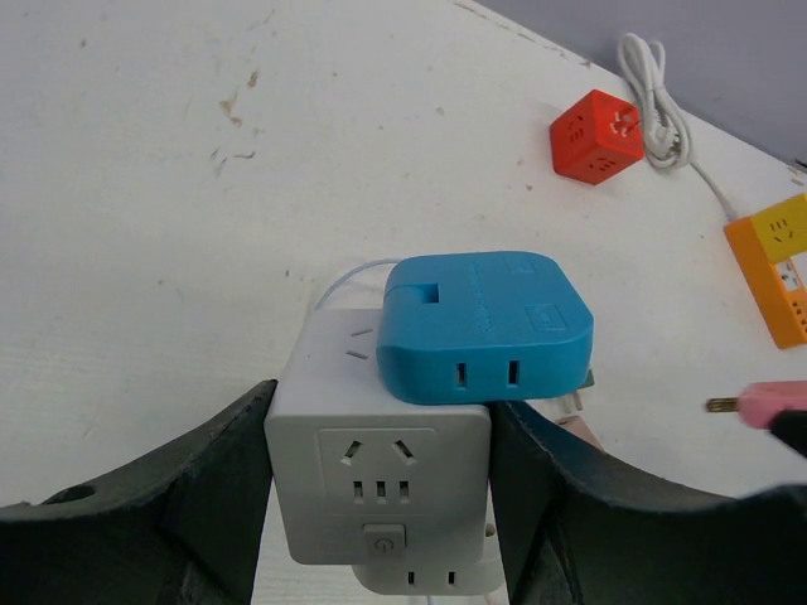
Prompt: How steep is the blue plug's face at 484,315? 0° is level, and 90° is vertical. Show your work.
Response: Normal (right, down, forward): [-0.08, -0.87, -0.48]
Up: [0.41, -0.30, -0.86]
Result: 50°

